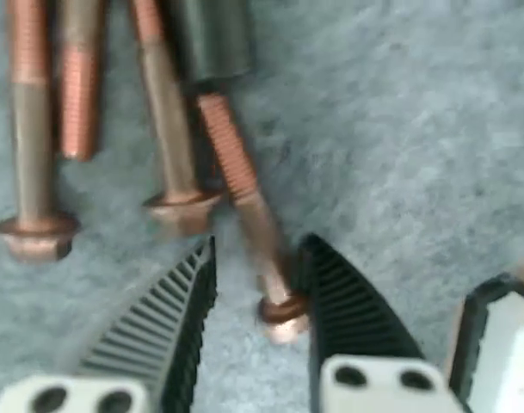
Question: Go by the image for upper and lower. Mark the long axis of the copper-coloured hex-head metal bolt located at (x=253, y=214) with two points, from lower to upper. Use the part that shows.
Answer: (x=296, y=338) and (x=210, y=92)

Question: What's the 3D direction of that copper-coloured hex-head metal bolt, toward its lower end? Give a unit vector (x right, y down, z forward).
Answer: (0.31, 0.90, 0.30)

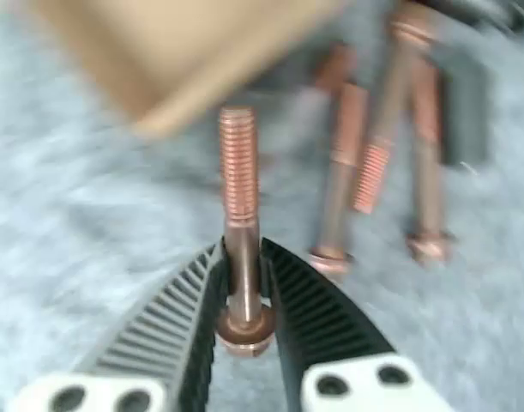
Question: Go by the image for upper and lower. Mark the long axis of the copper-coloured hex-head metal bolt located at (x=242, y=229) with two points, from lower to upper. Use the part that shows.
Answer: (x=248, y=356) and (x=236, y=107)

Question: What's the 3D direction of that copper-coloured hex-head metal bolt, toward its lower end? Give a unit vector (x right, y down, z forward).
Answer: (0.04, 0.98, 0.20)

